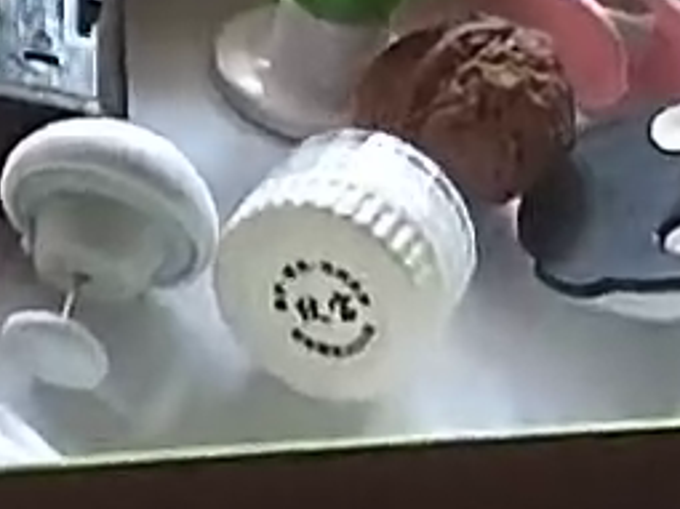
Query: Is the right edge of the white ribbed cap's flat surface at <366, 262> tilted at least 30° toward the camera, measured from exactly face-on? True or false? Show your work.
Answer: Normal (right, down, forward): (-0.30, 0.38, -0.88)
Result: false
